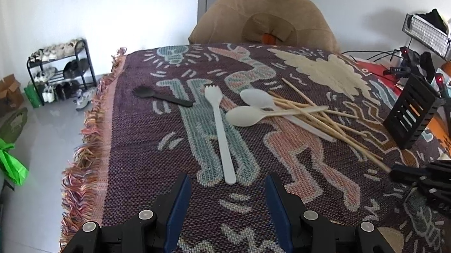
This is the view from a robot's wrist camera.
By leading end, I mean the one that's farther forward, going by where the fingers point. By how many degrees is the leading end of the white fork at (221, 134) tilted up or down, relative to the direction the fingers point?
Up by 30 deg.
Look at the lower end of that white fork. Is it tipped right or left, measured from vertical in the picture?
Right.
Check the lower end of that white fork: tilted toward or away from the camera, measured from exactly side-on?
Toward.
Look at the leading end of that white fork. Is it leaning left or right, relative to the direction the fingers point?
Left.
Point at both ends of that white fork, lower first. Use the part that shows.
(231, 184) and (212, 84)
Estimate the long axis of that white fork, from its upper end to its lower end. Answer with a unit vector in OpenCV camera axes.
x=0.16, y=0.71, z=-0.69
